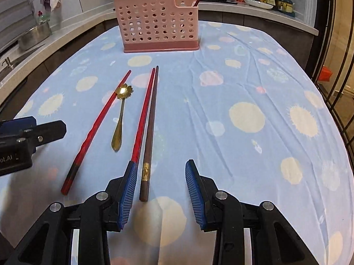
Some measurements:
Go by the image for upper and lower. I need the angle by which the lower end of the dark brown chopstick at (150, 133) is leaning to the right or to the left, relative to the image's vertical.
to the left by 6°
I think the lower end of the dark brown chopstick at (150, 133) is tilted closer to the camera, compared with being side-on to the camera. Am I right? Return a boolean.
true
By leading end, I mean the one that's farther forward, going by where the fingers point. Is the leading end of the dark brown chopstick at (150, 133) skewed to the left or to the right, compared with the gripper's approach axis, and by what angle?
to the right by 2°
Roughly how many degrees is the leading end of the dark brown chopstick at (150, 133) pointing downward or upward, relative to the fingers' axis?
upward by 34°
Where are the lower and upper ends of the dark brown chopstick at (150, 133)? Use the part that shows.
(143, 201) and (157, 65)
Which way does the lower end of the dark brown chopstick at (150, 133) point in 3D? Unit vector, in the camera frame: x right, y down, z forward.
x=0.03, y=0.77, z=-0.63
